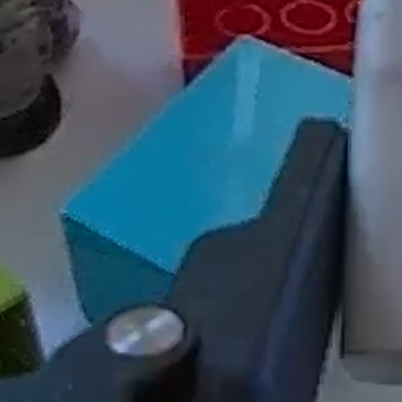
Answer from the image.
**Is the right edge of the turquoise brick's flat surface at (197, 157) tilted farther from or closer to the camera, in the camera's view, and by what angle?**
Closer to the camera by 2 degrees.

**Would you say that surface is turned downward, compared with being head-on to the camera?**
No.

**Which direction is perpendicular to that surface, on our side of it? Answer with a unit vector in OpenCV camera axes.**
[-0.03, -0.67, -0.74]

